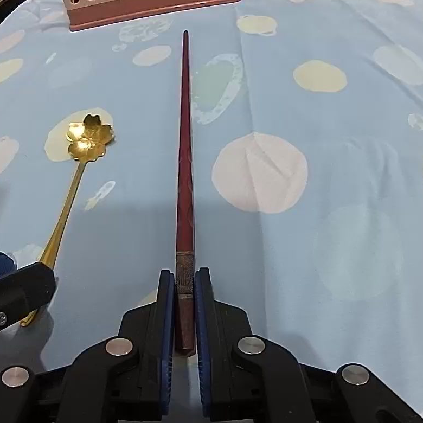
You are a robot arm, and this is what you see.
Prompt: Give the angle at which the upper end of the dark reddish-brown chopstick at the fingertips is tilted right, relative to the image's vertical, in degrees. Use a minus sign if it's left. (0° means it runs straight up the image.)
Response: 0

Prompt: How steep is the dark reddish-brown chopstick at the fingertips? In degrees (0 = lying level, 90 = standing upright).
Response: 1°

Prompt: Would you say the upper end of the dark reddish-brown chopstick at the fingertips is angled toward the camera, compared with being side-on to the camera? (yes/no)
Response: no

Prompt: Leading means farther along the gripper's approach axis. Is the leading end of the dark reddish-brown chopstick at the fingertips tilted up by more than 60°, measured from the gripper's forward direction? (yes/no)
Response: no

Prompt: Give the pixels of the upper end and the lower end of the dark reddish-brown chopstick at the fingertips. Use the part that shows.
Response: x=185, y=31 and x=184, y=355

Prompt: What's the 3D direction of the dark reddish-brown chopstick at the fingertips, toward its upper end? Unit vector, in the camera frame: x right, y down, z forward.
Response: (-0.05, -0.81, 0.59)

